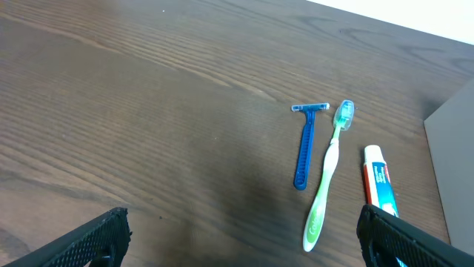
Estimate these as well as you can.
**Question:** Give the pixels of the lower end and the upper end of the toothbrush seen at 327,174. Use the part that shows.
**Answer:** 307,251 and 346,99

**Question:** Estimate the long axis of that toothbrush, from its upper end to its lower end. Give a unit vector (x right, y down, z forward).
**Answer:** [-0.42, 0.68, -0.59]

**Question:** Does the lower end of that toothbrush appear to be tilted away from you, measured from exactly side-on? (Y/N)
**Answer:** N

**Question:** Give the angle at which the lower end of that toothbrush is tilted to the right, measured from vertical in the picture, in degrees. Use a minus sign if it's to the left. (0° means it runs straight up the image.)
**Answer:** -14

